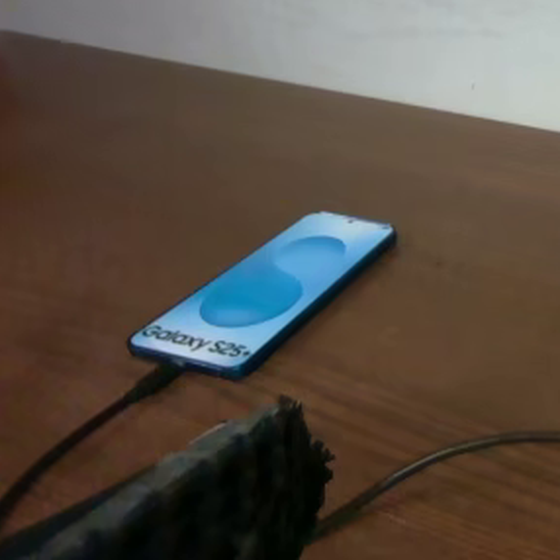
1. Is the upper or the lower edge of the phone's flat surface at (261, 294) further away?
The upper edge.
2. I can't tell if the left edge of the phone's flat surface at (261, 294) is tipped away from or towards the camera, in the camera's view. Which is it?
Away from the camera.
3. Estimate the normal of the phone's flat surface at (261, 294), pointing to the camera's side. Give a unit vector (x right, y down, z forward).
(-0.20, -0.82, -0.53)
